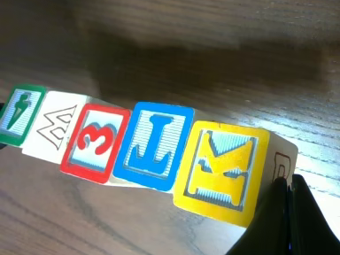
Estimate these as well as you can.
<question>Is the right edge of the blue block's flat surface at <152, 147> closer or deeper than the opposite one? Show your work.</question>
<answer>Normal (right, down, forward): [-0.62, -0.21, -0.75]
Result: Closer.</answer>
